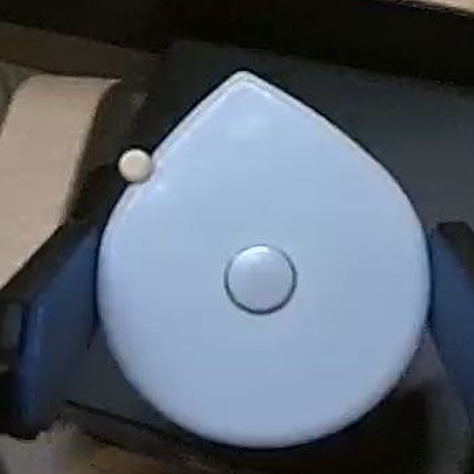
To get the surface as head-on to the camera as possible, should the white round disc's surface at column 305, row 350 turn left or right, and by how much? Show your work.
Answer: Normal (right, down, forward): x=-0.07, y=-0.09, z=-0.99
Result: 0°
